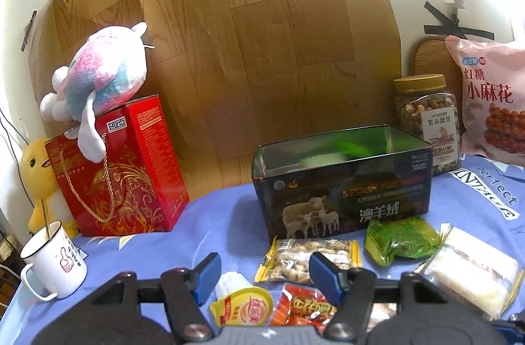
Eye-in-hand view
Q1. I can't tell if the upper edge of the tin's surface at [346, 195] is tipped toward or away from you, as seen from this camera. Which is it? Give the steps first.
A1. Normal (right, down, forward): (-0.01, 0.35, -0.94)
Result: toward

